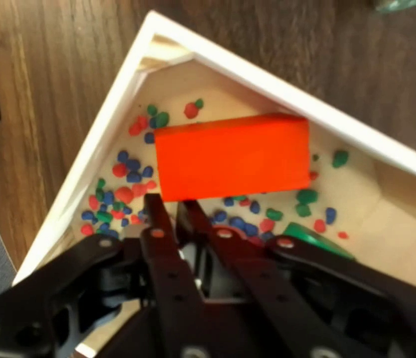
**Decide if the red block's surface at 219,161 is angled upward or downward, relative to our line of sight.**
downward

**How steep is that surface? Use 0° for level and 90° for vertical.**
5°

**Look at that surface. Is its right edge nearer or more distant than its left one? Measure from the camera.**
more distant

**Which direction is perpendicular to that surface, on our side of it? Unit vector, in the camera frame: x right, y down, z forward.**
(0.13, 0.23, -0.97)

